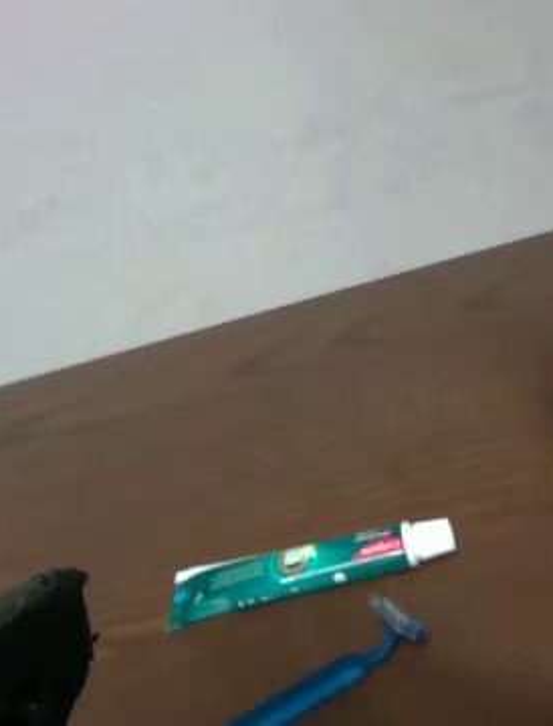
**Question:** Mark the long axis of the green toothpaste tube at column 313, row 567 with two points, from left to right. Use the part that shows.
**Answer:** column 164, row 604 and column 451, row 532

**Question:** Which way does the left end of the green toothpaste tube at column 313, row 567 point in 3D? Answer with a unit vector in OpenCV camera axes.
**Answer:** (-0.95, 0.26, 0.20)

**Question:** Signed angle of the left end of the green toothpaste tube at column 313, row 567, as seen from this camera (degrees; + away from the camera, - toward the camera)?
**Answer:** 13

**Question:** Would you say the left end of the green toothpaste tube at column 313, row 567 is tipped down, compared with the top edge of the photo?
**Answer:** yes

